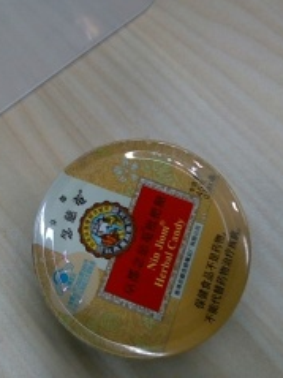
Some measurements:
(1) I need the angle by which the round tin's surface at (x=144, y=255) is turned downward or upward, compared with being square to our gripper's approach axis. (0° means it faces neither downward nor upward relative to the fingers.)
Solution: upward by 31 deg
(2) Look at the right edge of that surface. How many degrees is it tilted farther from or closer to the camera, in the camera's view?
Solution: farther from the camera by 6 deg
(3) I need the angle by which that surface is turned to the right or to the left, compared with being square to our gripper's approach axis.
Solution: 0 deg
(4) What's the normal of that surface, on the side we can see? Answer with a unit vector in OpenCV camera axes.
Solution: [0.10, -0.23, -0.97]
